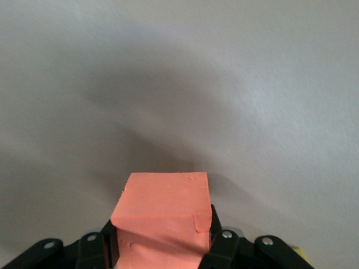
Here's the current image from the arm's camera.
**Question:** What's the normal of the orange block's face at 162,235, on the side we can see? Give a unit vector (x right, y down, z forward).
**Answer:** (-0.04, 0.17, -0.98)

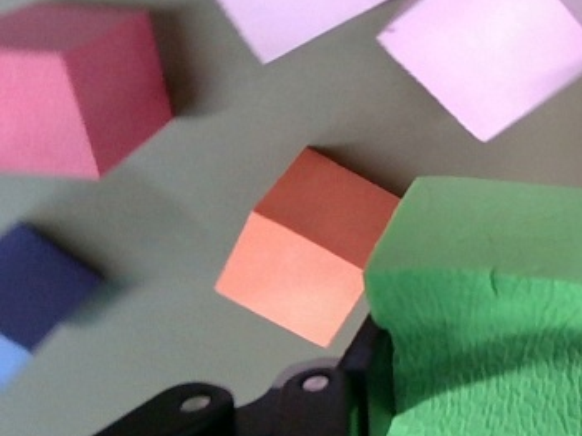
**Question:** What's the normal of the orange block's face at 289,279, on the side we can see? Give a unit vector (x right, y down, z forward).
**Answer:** (-0.38, 0.57, -0.73)

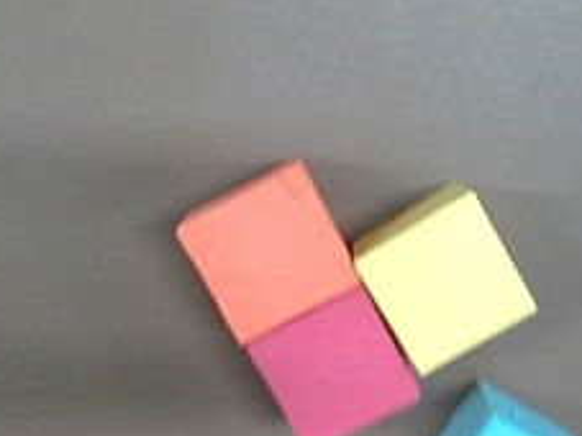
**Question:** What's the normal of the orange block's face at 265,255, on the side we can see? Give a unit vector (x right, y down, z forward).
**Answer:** (-0.05, 0.14, -0.99)

